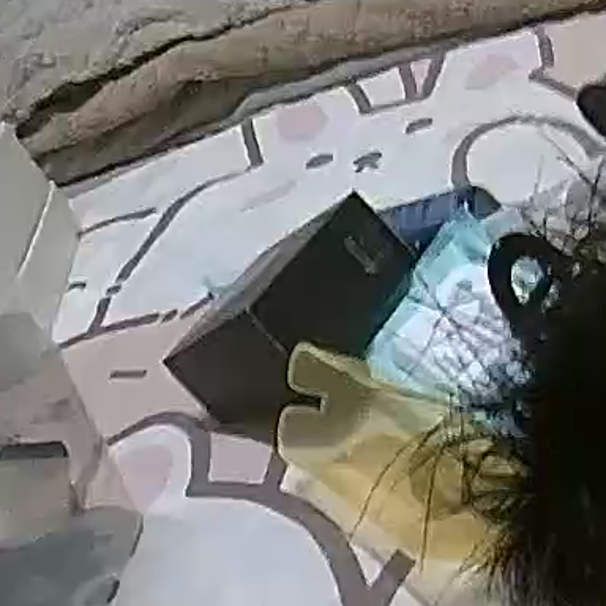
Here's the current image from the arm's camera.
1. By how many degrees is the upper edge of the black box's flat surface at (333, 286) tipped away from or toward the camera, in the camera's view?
23° away from the camera
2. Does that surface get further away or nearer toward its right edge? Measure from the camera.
further away
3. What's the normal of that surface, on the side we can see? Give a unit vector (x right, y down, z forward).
(0.44, -0.33, -0.83)
